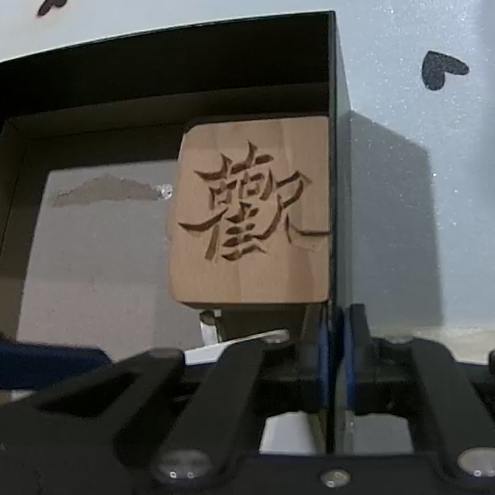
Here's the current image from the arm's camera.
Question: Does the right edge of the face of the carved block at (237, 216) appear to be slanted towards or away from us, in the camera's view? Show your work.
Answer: Normal (right, down, forward): (-0.28, -0.29, -0.92)
Result: towards us

